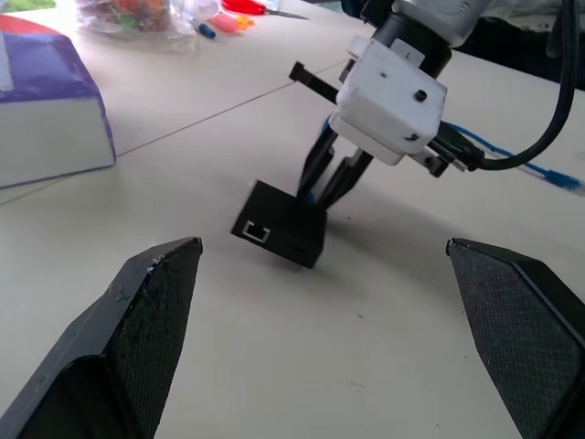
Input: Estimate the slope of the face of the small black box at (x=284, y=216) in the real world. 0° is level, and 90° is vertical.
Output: 12°
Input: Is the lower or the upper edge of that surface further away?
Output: Upper
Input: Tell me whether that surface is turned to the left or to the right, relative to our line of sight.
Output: Right
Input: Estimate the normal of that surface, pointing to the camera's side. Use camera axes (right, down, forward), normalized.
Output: (0.34, -0.71, -0.61)
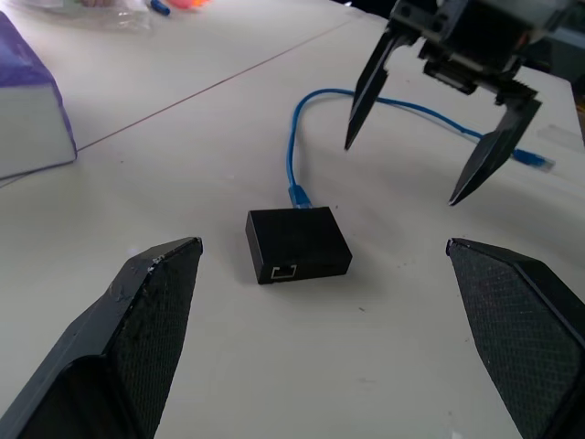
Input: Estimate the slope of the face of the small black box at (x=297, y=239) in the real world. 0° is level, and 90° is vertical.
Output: 4°
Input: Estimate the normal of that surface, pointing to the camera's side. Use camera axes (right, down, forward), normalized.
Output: (0.24, -0.66, -0.71)
